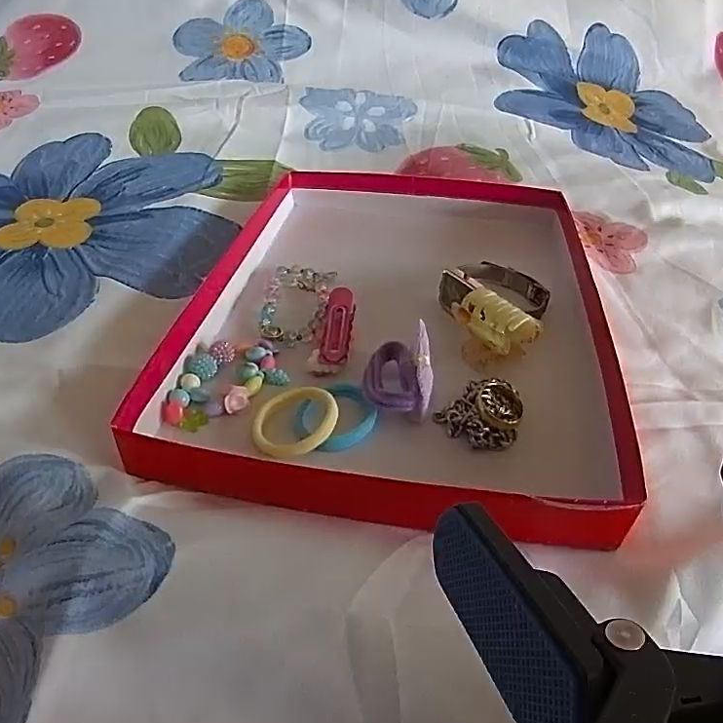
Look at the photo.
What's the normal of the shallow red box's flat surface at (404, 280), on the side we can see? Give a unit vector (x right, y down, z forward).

x=0.03, y=-0.78, z=-0.63

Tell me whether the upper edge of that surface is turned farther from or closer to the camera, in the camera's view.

farther

